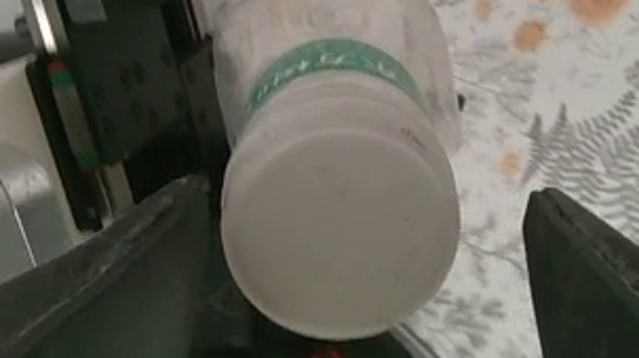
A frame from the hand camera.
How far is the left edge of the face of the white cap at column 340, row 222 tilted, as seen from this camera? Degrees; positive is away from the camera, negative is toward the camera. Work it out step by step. Normal (right, down, forward): [-0.07, 0.32, -0.95]
Result: 3
